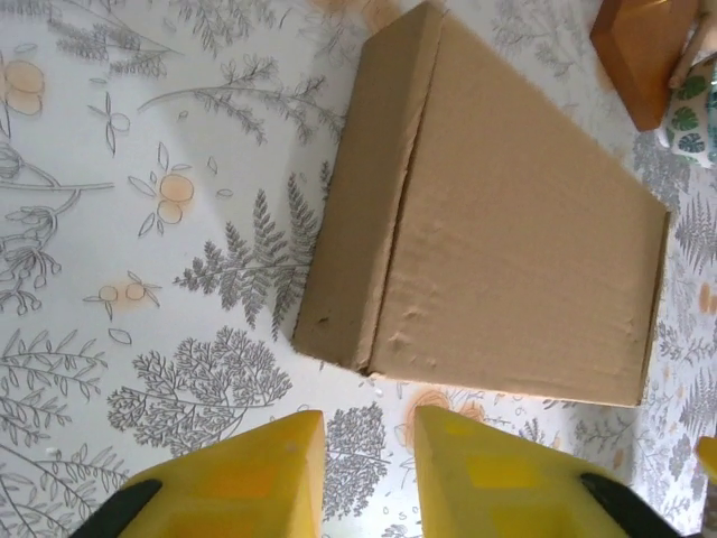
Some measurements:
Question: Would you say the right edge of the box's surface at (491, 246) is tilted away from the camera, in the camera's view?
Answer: Yes

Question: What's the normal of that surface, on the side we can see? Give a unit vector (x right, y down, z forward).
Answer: x=0.58, y=0.06, z=-0.81

